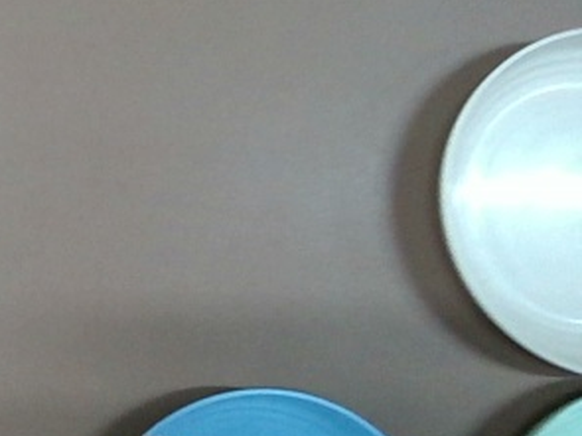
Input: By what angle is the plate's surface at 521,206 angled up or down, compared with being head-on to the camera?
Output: 4° up
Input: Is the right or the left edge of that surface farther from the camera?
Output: Right
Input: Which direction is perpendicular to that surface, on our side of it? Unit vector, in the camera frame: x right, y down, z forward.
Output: [0.44, -0.04, -0.90]
